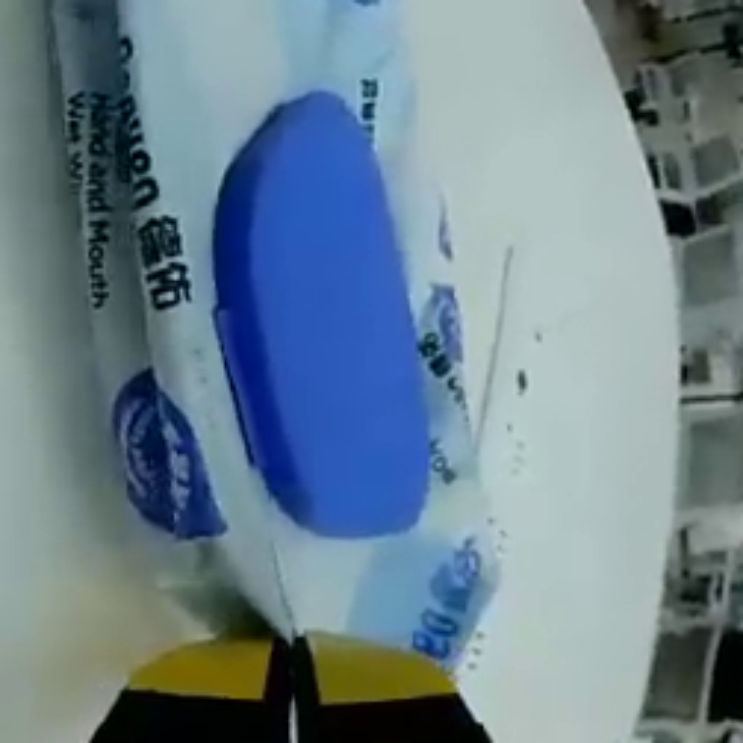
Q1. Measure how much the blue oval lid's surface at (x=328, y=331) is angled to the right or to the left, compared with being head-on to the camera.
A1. 53 degrees right.

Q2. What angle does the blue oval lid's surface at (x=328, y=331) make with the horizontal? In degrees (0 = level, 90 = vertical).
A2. 1 degree.

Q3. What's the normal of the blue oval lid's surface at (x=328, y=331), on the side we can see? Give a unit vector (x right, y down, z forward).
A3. x=0.83, y=-0.05, z=-0.55

